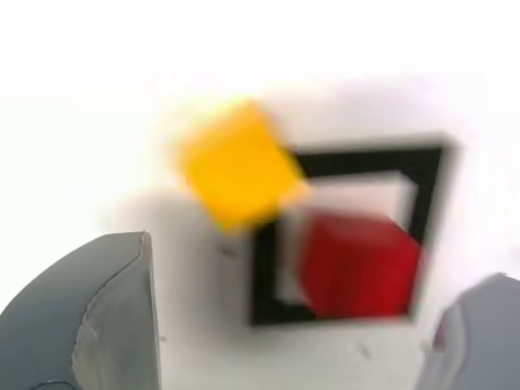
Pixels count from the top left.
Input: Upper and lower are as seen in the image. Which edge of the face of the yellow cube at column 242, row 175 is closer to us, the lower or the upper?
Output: upper
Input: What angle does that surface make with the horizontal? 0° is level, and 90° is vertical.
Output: 5°
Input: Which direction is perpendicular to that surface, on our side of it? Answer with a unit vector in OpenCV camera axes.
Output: [0.17, 0.26, -0.95]
